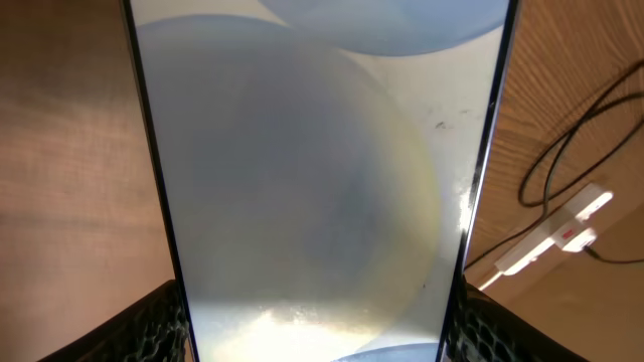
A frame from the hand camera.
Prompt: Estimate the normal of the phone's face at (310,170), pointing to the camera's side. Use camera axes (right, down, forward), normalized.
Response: (-0.02, 0.34, -0.94)

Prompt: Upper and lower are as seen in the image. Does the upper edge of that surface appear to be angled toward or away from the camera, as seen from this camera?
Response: Toward the camera.

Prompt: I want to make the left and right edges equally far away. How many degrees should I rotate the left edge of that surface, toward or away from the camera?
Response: Turn it toward the camera by 3 deg.

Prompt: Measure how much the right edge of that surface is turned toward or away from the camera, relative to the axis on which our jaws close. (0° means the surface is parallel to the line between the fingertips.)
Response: Toward the camera by 1 deg.

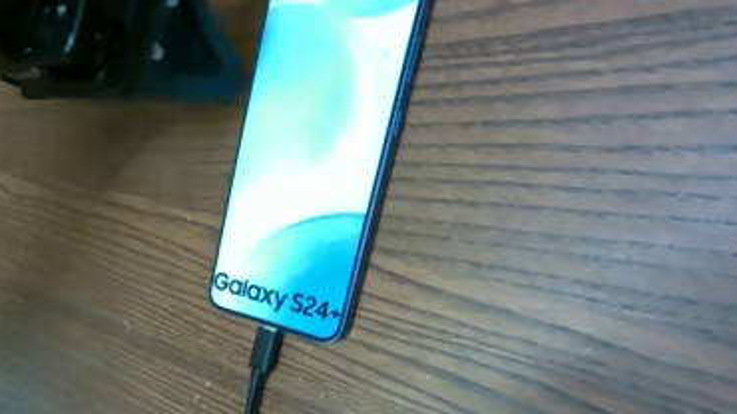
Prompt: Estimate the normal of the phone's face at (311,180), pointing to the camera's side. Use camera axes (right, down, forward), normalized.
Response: (-0.41, -0.14, -0.90)

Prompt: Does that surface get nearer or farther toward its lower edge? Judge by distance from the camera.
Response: Nearer.

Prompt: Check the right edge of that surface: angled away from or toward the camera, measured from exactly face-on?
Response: Toward the camera.

